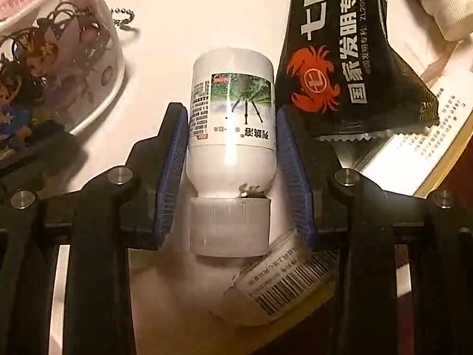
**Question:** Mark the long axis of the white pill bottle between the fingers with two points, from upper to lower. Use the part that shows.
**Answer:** (231, 47) and (229, 259)

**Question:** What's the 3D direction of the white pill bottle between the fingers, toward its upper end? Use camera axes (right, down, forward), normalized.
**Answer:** (0.01, -1.00, -0.03)

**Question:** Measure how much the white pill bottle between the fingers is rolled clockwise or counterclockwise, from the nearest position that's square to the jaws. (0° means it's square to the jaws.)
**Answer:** 1 deg clockwise

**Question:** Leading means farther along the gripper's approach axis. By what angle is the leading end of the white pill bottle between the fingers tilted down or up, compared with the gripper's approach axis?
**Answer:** 51 deg up

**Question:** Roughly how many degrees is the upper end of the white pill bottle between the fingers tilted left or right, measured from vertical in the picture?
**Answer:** 1 deg right

